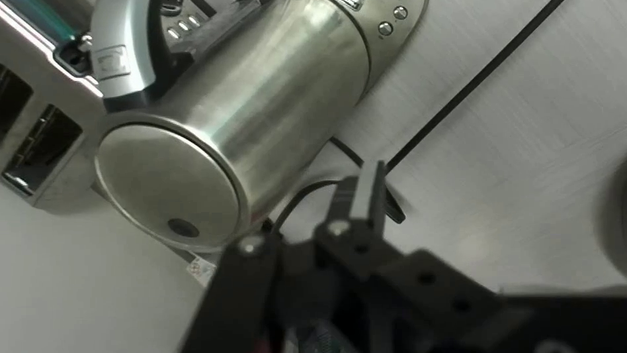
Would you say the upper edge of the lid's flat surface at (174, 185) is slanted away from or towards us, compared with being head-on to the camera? Towards us.
